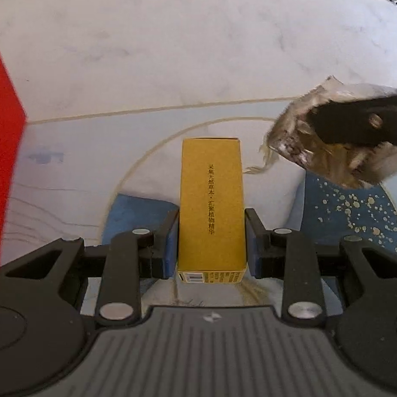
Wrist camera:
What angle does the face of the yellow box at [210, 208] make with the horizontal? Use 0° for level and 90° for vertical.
5 degrees
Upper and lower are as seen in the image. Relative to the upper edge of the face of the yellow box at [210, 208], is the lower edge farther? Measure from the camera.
No
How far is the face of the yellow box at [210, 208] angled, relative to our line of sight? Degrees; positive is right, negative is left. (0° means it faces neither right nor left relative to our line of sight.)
0
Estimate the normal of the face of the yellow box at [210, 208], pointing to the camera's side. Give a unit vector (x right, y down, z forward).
(-0.03, -0.42, -0.91)
